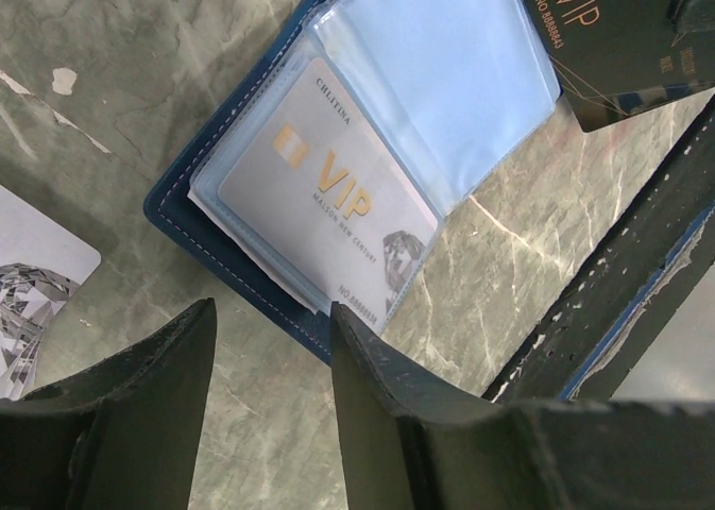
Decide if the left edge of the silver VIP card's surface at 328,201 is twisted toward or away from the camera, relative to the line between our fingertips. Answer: Toward the camera.
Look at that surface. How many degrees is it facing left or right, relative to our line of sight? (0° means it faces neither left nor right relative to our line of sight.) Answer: 39° right.
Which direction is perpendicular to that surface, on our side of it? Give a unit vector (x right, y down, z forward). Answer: [0.67, 0.19, -0.72]
